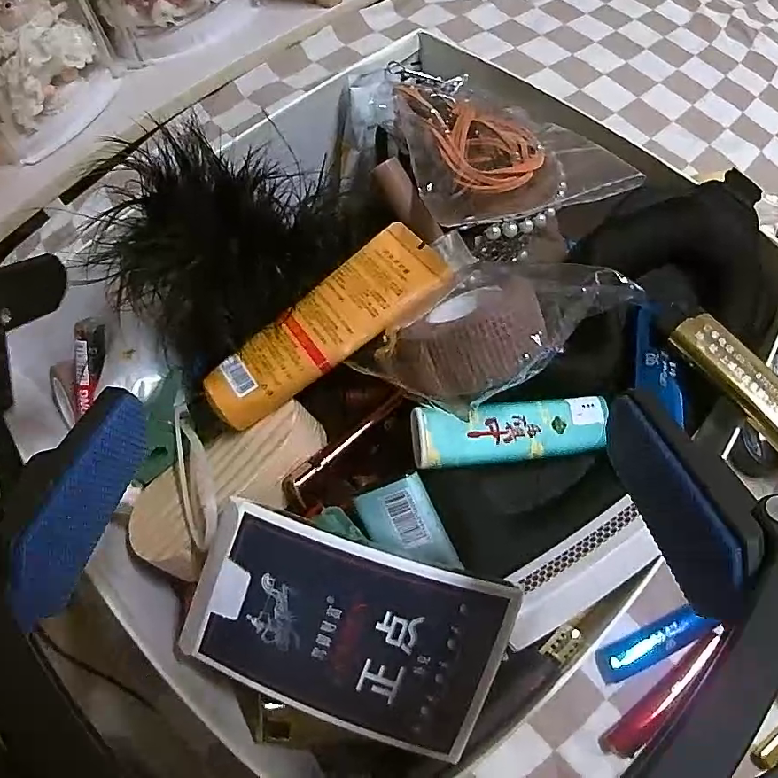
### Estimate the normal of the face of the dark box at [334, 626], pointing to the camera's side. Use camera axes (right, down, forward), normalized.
[-0.18, -0.24, -0.95]

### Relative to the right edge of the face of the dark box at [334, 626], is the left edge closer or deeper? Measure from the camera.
Deeper

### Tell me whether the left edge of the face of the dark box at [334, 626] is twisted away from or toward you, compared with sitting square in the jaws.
Away

